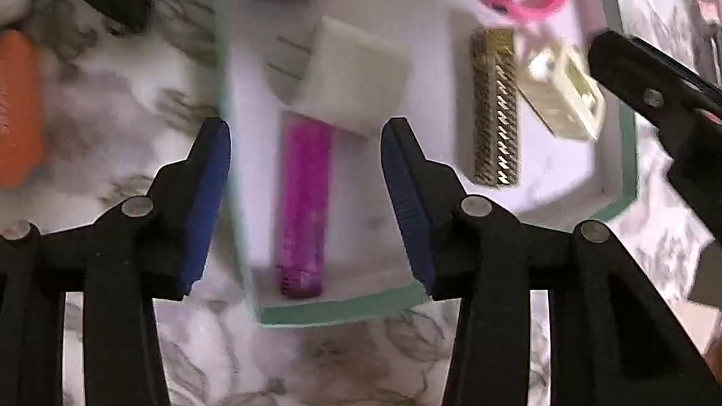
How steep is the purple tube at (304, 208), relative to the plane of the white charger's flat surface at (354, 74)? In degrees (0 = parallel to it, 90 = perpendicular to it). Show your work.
Ends: upper (309, 116); lower (299, 299)
Axis, lower to upper (right, down, forward): [0.04, -0.99, -0.14]
Other normal: [0.29, 0.21, -0.93]
Result: 3°.
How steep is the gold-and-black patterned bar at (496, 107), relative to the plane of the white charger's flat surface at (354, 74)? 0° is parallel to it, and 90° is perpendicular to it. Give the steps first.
Ends: lower (496, 187); upper (491, 27)
Axis, upper to lower (right, down, forward): [0.00, 0.97, 0.23]
Other normal: [0.29, 0.21, -0.93]
Result: 1°.
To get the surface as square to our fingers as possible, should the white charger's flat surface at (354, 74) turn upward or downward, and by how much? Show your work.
Normal (right, down, forward): [0.29, 0.21, -0.93]
Fingers: [-0.13, -0.64, 0.75]
Result: Turn it down by 28°.
